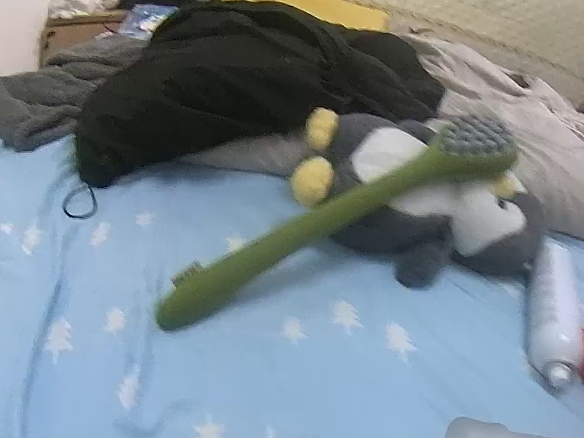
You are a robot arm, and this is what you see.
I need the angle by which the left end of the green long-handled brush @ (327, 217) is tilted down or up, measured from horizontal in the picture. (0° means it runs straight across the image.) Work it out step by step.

Ends: left (156, 322); right (510, 133)
Result: 28 degrees down

